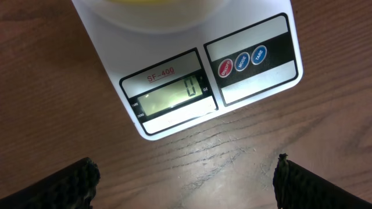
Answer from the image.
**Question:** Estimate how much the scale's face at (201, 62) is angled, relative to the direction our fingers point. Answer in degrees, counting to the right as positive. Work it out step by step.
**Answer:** Normal (right, down, forward): (0.05, 0.31, -0.95)
Fingers: (0.01, -0.44, 0.90)
Result: 4

